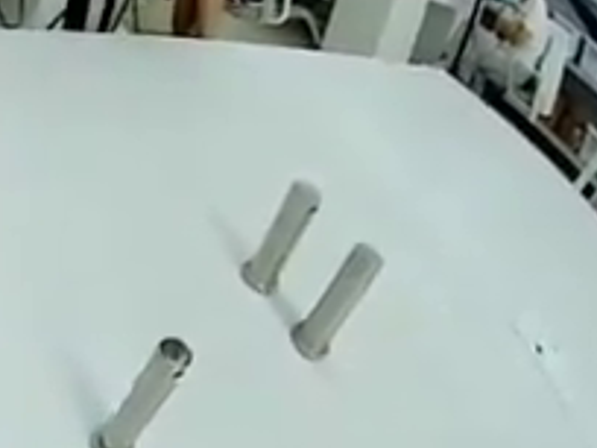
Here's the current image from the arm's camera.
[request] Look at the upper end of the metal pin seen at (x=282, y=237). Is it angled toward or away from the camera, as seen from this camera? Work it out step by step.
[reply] Ends: upper (x=310, y=185); lower (x=252, y=287)
Axis, lower to upper (right, down, forward): [0.48, -0.77, -0.43]
Result: toward the camera
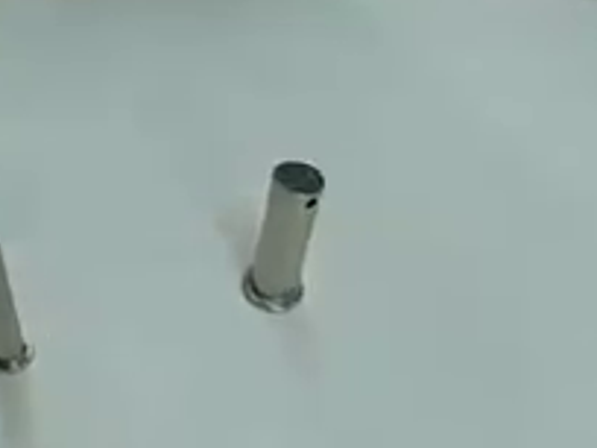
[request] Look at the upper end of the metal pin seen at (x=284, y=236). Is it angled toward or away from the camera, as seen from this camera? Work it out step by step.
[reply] Ends: upper (x=301, y=162); lower (x=266, y=310)
Axis, lower to upper (right, down, forward): [0.19, -0.74, -0.64]
Result: toward the camera
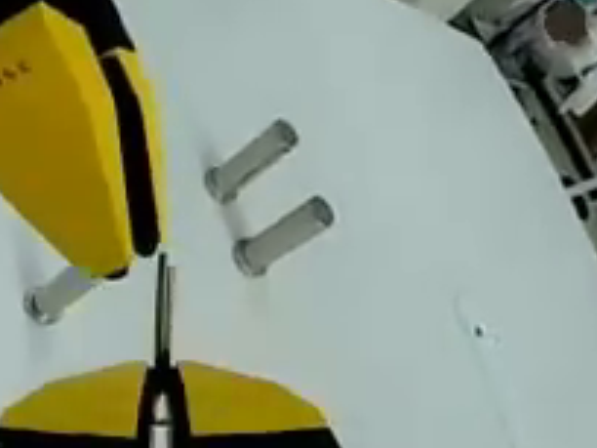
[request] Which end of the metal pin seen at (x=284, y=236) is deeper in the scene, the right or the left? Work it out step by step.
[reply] Ends: right (x=329, y=205); left (x=238, y=266)
Axis, left to right (right, down, forward): [0.69, -0.46, -0.56]
Result: the left end
